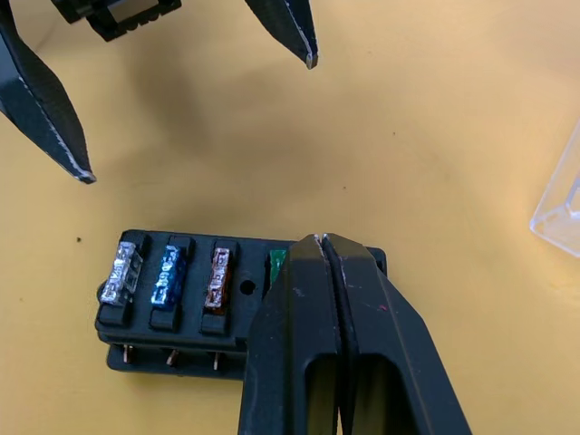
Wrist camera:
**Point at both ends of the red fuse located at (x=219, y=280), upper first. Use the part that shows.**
(x=225, y=248) and (x=213, y=313)

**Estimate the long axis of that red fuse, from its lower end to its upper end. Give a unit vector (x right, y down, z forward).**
[0.07, -0.88, 0.47]

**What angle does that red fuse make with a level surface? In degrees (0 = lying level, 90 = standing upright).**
7°

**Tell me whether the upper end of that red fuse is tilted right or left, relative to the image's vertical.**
right

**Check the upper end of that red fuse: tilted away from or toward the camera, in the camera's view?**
away from the camera

